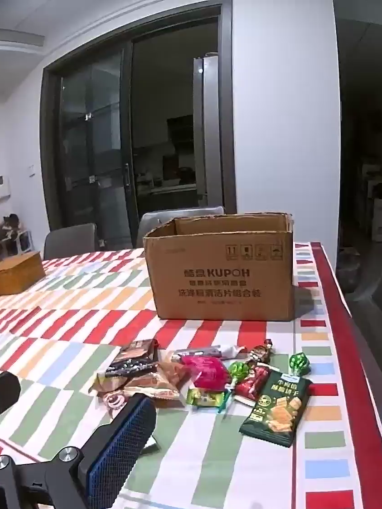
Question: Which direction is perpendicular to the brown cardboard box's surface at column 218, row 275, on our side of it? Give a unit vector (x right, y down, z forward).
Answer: [-0.31, 0.35, -0.88]

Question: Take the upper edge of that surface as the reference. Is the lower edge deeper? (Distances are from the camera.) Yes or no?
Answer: yes

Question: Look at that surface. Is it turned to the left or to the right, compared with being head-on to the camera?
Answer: left

